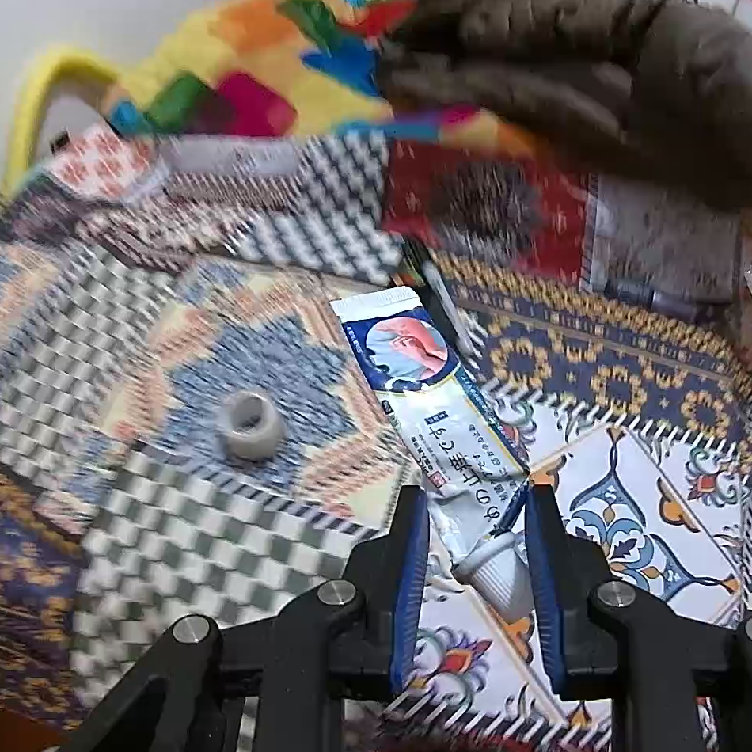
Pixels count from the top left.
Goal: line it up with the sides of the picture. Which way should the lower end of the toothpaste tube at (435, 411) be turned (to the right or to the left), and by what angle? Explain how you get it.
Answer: Ends: lower (506, 536); upper (367, 284)
Result: Turn it 29 degrees left.
